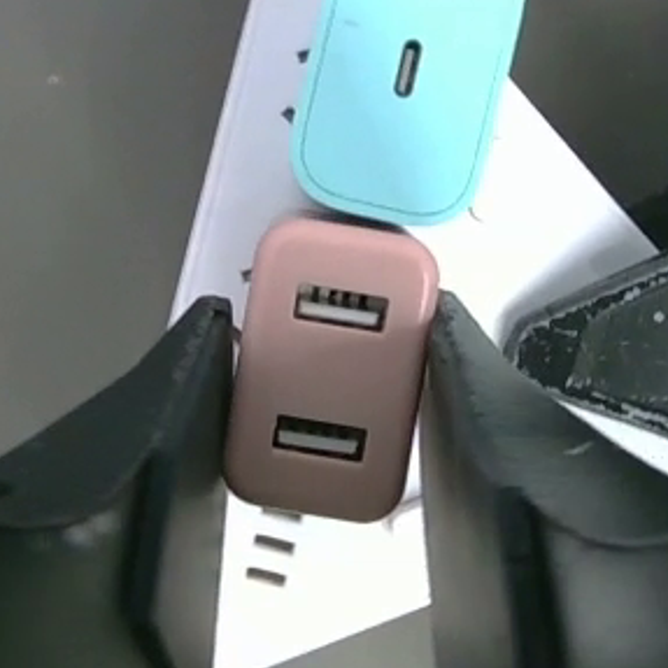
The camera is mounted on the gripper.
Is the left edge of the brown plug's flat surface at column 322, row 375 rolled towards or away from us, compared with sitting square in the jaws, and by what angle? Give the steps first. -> Normal (right, down, forward): (-0.02, 0.13, -0.99)
Line between the fingertips: (1.00, 0.00, -0.01)
Result: 1 deg away from us
